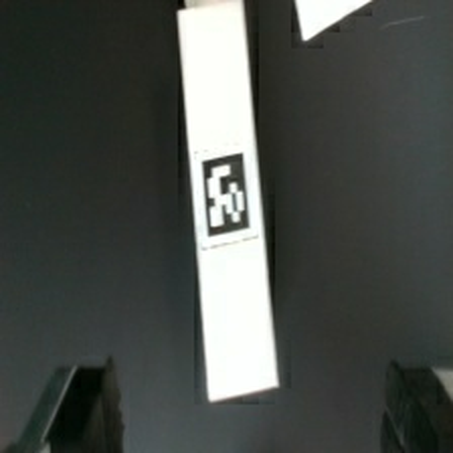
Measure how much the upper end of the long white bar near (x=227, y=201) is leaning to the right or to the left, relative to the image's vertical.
Left by 4 deg

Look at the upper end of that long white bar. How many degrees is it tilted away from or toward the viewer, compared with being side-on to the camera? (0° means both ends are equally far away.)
Away by 8 deg

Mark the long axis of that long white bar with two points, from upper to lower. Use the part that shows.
(x=214, y=2) and (x=240, y=395)

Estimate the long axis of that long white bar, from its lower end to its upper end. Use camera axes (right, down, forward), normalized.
(-0.12, -0.99, 0.08)

